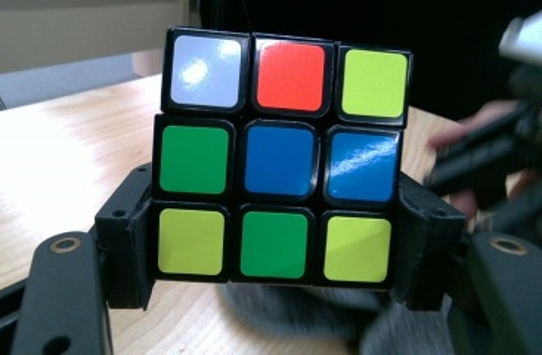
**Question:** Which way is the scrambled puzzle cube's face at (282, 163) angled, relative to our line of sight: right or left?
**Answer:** Right

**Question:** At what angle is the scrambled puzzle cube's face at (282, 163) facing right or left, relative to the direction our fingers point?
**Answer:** 1° left

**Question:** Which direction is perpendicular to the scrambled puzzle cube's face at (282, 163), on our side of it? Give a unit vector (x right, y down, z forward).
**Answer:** [0.11, 0.02, -0.99]

